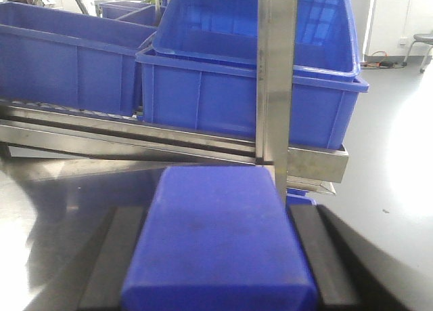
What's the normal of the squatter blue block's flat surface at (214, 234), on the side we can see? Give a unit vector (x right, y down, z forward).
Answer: x=-0.04, y=-0.90, z=-0.44
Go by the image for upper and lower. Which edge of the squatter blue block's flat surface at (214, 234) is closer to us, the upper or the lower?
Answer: the lower edge
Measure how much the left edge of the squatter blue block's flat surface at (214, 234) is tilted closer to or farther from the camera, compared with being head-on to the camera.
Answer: 4 degrees farther from the camera
